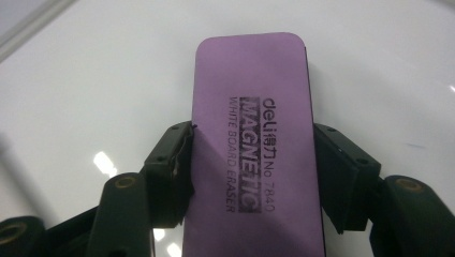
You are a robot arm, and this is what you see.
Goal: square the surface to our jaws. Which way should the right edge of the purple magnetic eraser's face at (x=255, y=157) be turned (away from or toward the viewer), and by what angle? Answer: turn it 7 degrees away from the viewer
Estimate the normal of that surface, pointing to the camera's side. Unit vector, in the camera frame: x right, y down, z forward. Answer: x=-0.11, y=-0.24, z=-0.97
